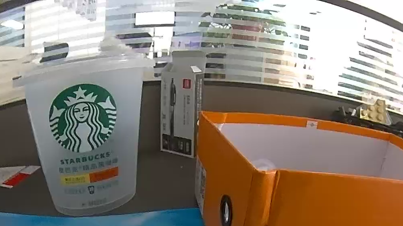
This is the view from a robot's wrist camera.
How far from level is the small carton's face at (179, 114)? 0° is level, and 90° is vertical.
88°
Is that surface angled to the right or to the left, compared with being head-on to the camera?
to the left
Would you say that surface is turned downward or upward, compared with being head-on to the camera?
downward
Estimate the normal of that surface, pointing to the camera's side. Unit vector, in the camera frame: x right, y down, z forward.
x=-0.61, y=0.14, z=-0.78
